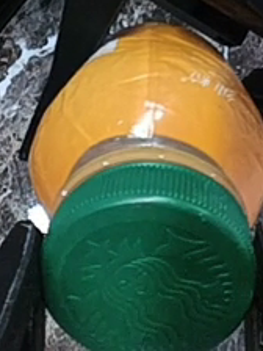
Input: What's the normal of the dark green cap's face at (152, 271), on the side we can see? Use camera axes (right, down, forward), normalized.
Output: [-0.05, 0.38, -0.92]
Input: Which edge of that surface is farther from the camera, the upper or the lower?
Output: lower
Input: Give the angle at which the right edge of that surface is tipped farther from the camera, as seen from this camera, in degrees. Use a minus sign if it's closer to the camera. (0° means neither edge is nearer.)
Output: -1
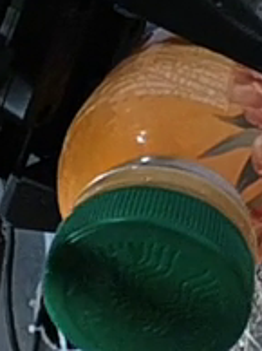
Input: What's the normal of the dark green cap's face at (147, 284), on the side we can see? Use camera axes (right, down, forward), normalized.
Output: [-0.20, 0.31, -0.93]
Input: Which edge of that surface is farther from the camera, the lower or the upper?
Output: lower
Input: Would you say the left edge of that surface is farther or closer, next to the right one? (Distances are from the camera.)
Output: farther
